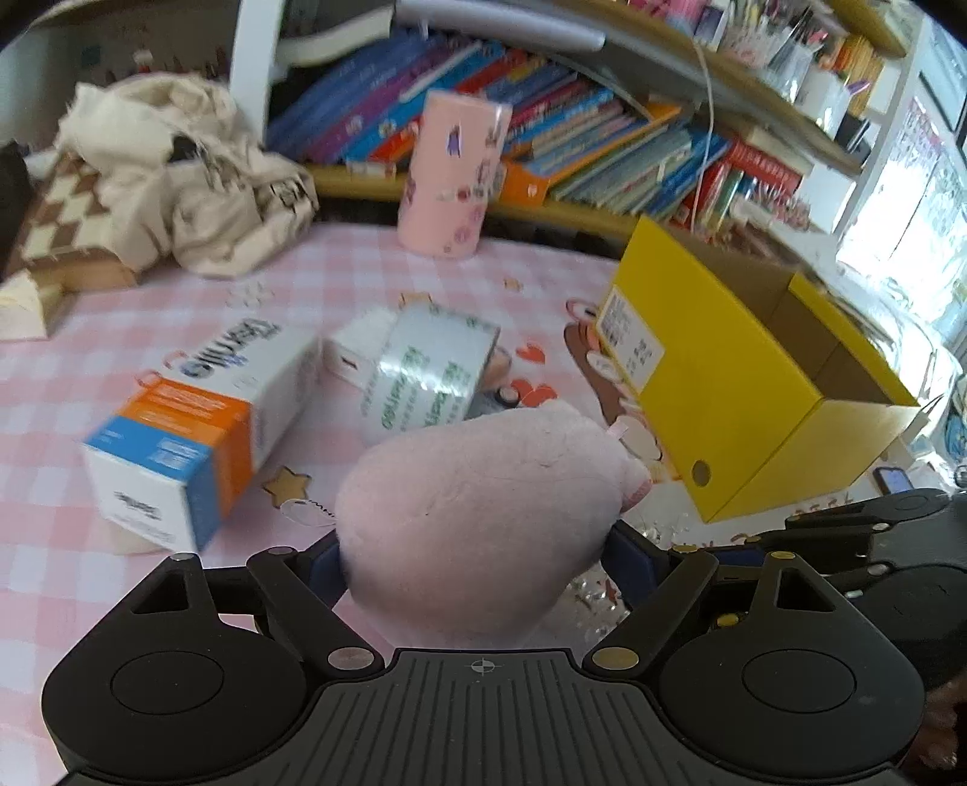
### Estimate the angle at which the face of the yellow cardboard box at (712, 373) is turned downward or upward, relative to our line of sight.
Up by 4 degrees

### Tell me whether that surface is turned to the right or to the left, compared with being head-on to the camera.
Left

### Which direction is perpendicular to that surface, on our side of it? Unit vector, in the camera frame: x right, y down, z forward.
x=-0.95, y=-0.01, z=-0.32

